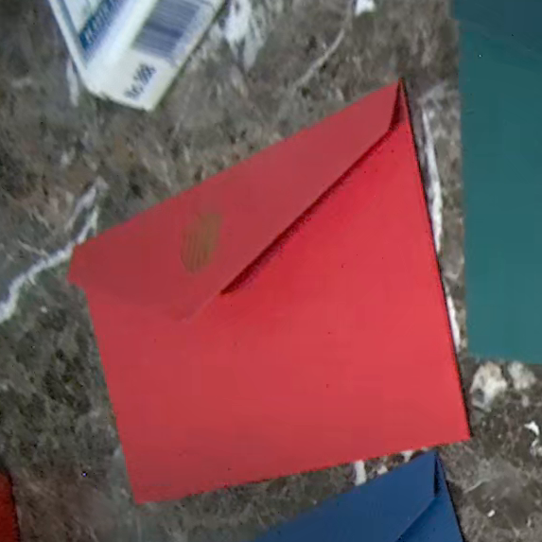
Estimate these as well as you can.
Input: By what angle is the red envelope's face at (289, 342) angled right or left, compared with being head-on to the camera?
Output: 61 deg left
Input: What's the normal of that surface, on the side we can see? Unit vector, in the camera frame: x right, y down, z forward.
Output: x=-0.88, y=-0.04, z=-0.47
